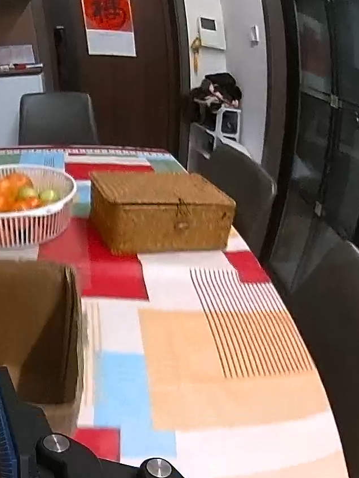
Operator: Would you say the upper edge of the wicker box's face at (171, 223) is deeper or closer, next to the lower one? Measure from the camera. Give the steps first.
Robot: Normal (right, down, forward): x=0.43, y=0.47, z=-0.77
Result: Closer
